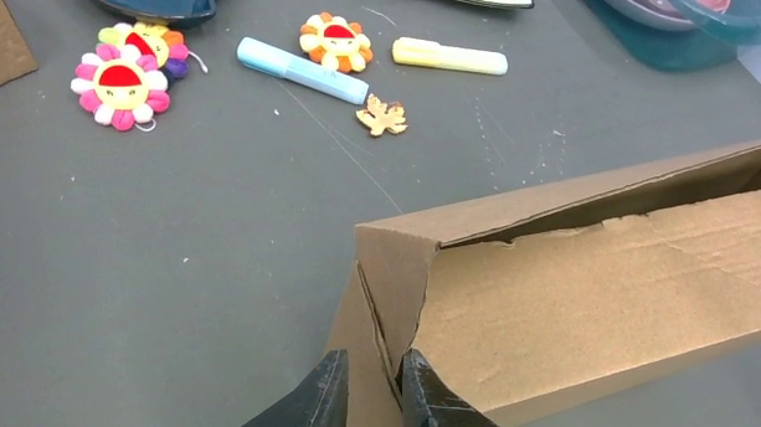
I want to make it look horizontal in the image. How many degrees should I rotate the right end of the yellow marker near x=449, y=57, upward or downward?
turn it up by 8°
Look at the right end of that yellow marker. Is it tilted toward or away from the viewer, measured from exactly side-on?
away
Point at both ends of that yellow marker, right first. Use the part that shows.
x=507, y=66 and x=392, y=49
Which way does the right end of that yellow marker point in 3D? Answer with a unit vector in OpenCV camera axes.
x=0.97, y=0.06, z=0.25
